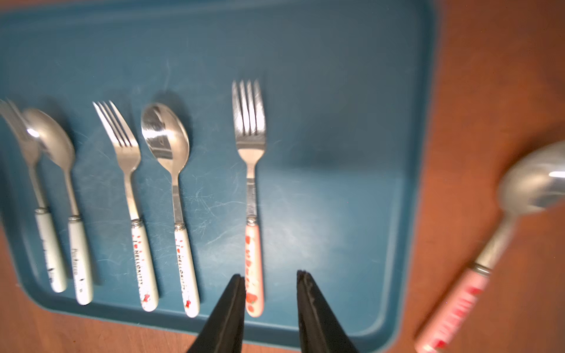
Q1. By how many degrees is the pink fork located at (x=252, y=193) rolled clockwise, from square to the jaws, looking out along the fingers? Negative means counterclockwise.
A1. -1

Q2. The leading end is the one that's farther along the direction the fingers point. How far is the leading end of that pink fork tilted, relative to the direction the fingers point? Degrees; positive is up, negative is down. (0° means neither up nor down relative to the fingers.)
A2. 70

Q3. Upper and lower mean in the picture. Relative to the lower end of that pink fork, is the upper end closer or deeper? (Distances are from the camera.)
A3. Closer

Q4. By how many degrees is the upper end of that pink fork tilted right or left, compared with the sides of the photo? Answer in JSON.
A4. {"direction": "left", "degrees": 1}

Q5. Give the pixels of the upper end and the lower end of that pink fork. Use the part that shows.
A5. (x=249, y=80) and (x=254, y=317)

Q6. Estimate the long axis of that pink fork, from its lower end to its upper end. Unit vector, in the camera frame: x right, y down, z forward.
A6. x=0.00, y=-0.99, z=-0.13

